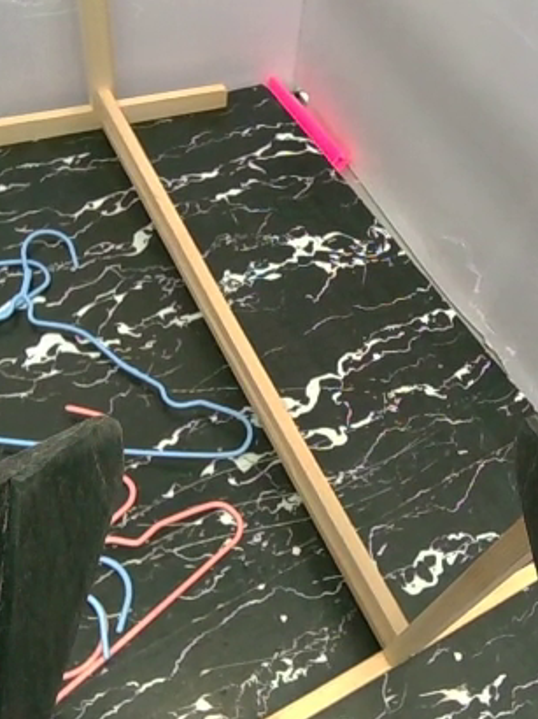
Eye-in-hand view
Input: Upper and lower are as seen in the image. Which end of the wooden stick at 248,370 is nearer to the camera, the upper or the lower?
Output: The lower end
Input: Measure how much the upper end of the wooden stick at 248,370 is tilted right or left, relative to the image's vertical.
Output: Left by 28 degrees
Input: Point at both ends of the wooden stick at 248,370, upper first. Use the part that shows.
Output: 98,91 and 394,638
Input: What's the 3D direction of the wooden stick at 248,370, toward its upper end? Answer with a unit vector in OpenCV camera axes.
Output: x=-0.43, y=-0.77, z=0.46
